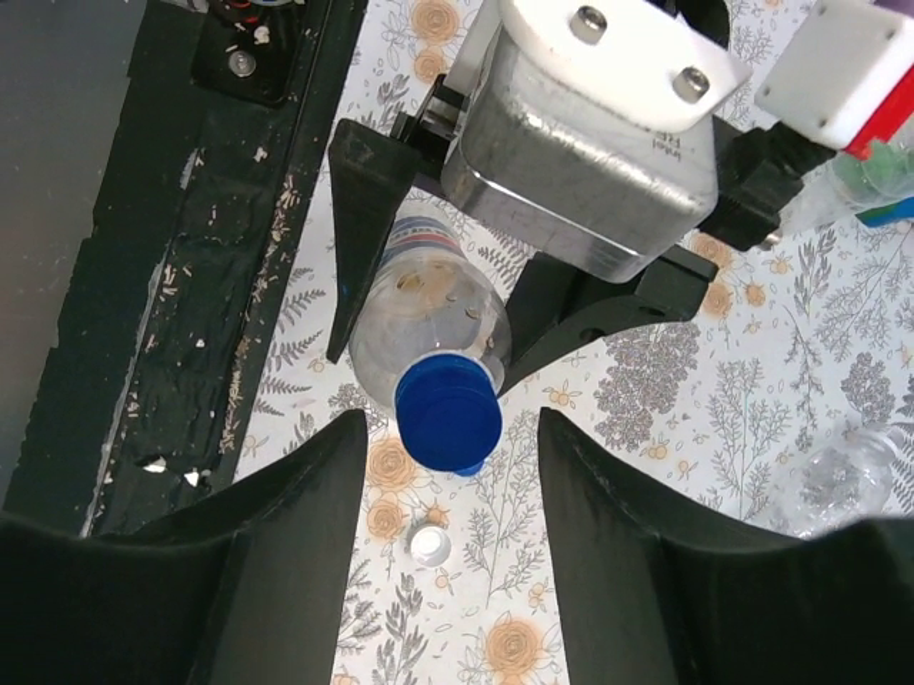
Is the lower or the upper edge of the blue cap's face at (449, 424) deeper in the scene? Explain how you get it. Normal (right, down, forward): [0.12, 0.32, -0.94]
Result: The lower edge
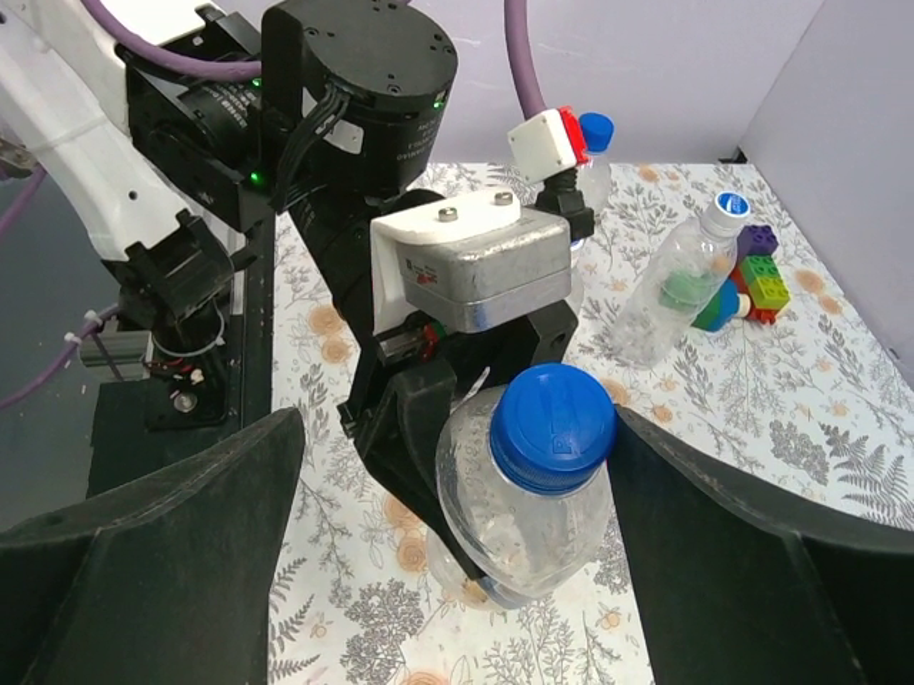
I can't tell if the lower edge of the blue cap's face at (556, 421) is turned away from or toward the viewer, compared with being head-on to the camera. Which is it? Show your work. Normal (right, down, forward): [0.01, -0.53, -0.85]
Result: Toward the viewer
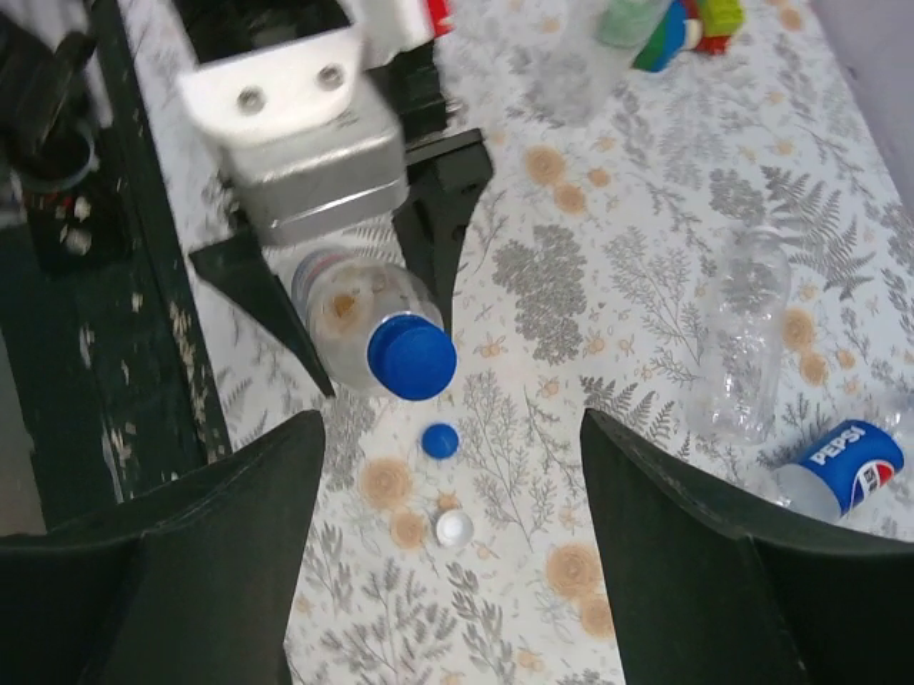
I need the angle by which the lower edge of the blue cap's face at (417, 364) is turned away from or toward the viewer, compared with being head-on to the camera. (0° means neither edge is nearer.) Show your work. Normal (right, down, forward): [0.34, 0.19, -0.92]
Result: 14° away from the viewer
